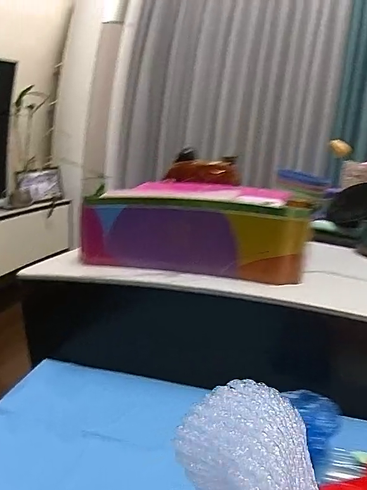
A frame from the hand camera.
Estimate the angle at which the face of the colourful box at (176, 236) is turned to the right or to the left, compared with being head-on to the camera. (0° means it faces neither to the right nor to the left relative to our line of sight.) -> 23° to the left
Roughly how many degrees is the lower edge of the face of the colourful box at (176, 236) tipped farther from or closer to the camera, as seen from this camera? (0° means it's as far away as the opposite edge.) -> 7° farther from the camera
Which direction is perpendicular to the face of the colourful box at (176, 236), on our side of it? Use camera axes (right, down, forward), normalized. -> x=-0.37, y=0.14, z=-0.92
